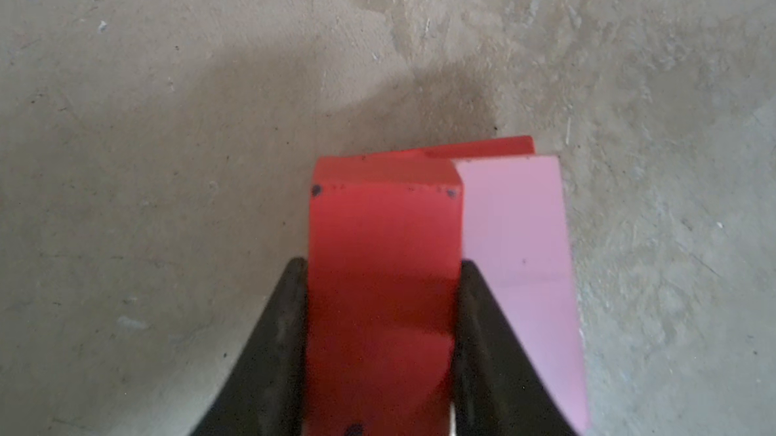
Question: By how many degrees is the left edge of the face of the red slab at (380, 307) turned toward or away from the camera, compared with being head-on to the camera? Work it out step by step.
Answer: Normal (right, down, forward): x=0.03, y=0.32, z=-0.95
Result: toward by 1 degree

